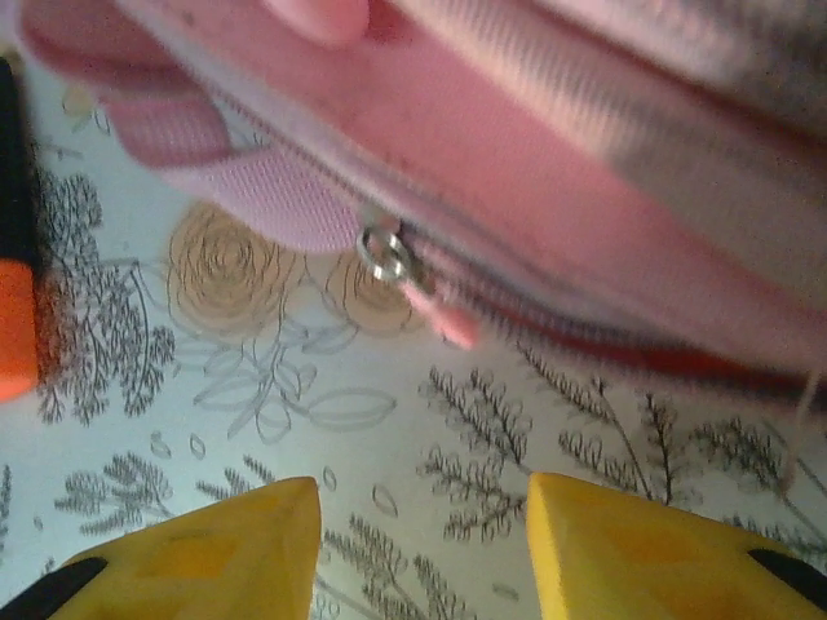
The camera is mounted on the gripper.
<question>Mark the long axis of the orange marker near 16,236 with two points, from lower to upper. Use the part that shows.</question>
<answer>19,399 and 11,61</answer>
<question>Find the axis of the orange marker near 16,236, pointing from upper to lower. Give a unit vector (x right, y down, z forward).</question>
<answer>x=0.27, y=0.91, z=-0.33</answer>
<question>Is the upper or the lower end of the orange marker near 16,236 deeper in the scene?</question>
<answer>The upper end.</answer>
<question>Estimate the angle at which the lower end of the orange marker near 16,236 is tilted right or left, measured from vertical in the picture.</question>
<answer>1° right.</answer>
